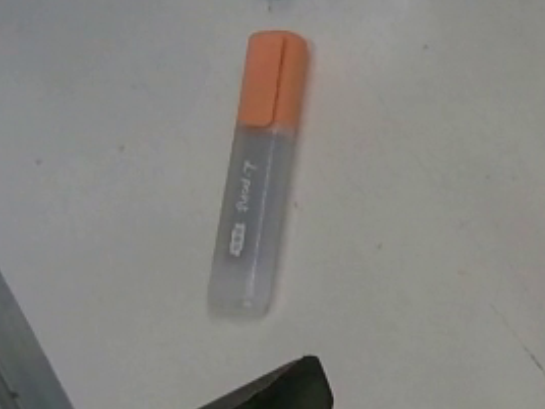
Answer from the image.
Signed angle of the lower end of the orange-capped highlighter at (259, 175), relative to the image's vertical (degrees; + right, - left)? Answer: -8
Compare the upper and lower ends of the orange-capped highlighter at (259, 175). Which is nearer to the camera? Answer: the lower end
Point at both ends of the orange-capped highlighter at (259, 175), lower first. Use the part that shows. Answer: (238, 316) and (280, 30)
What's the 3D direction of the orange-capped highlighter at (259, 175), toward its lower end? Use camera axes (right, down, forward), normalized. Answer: [-0.15, 0.97, -0.22]
